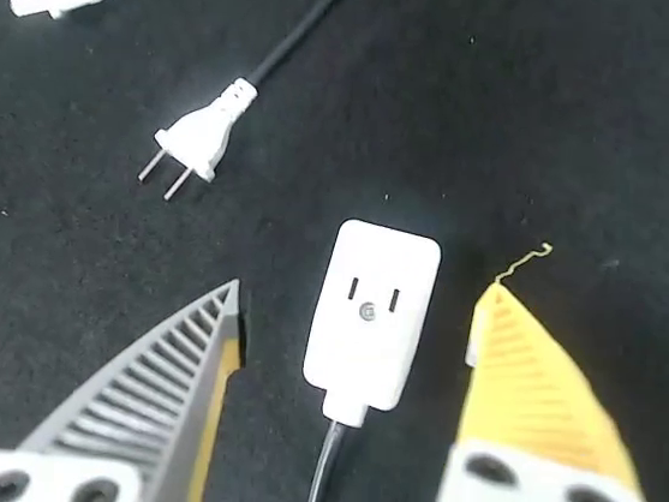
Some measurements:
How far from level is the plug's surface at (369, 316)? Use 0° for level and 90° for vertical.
2 deg.
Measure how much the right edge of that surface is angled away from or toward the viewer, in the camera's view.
6 deg toward the viewer.
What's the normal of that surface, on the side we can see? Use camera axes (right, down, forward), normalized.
(-0.16, -0.23, -0.96)
